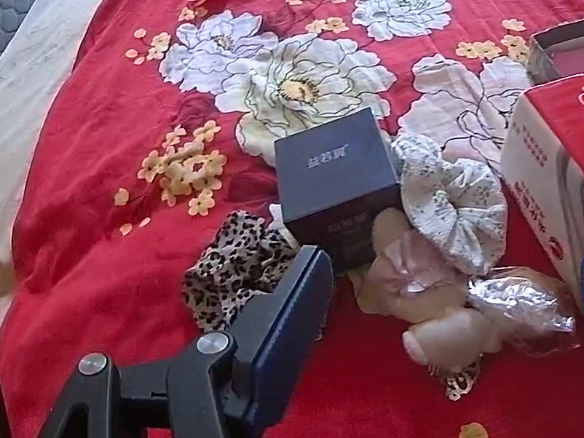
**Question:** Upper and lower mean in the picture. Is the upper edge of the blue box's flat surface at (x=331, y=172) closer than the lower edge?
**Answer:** No.

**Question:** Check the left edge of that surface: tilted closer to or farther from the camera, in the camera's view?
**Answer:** Farther.

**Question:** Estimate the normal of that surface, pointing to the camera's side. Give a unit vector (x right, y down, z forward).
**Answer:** (-0.38, -0.53, -0.75)

